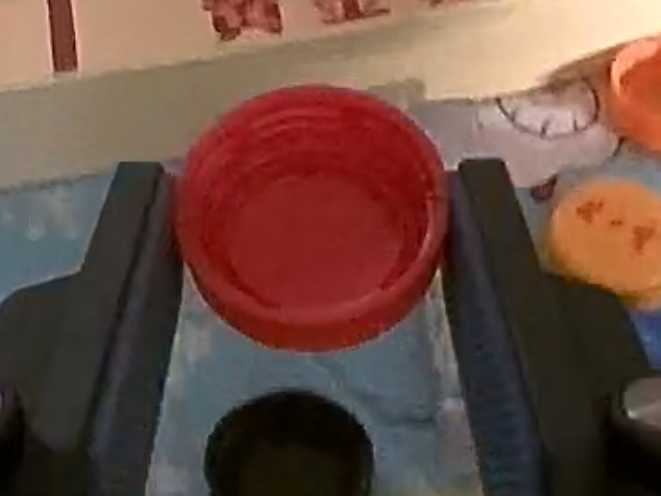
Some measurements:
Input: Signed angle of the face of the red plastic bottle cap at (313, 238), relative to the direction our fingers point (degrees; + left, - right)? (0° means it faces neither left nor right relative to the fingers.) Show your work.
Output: Normal (right, down, forward): (0.00, -0.12, -0.99)
Fingers: (-0.02, -0.55, 0.84)
Result: 2
